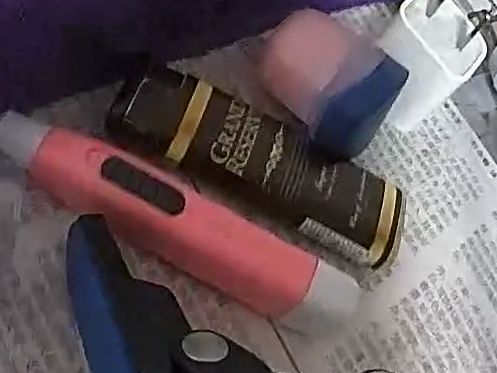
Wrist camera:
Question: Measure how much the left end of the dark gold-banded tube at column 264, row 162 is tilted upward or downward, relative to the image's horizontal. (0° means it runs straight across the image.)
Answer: 27° up

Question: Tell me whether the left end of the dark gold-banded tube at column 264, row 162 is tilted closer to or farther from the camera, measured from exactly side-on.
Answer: Closer

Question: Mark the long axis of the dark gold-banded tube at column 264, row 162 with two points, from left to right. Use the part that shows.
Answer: column 118, row 89 and column 406, row 236

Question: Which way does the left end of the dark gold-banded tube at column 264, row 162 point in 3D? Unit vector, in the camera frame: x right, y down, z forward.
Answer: (-0.87, -0.43, -0.23)

